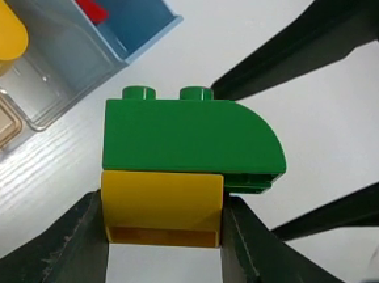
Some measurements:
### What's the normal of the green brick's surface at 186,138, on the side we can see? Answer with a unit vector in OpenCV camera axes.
[-0.04, -0.19, -0.98]

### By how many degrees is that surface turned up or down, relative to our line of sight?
12 degrees up

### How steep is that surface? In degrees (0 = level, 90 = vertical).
40 degrees

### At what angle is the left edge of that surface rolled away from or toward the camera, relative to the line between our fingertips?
3 degrees away

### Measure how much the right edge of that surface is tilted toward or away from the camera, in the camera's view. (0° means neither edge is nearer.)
3 degrees toward

